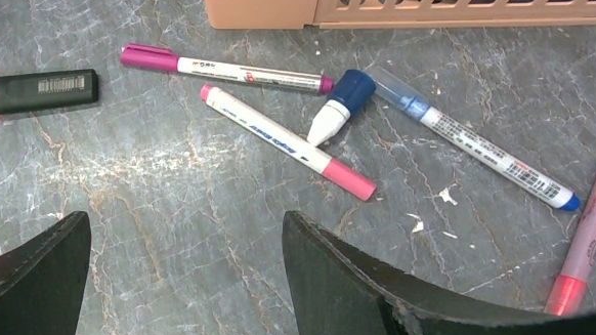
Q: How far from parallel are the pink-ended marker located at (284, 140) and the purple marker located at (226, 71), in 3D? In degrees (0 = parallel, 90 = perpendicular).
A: 23°
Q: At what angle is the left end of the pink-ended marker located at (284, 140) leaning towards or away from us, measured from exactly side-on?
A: 6° away
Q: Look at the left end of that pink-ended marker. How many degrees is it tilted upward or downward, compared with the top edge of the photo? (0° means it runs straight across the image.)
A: 32° up
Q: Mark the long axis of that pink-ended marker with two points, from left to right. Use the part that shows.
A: (202, 88) and (371, 195)
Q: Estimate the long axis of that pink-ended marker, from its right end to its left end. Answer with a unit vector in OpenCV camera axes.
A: x=-0.83, y=-0.55, z=0.05
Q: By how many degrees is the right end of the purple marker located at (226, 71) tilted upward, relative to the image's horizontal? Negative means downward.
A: -9
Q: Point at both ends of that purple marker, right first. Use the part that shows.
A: (332, 87) and (121, 55)
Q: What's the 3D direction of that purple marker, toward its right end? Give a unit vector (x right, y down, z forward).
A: x=0.98, y=0.19, z=0.03
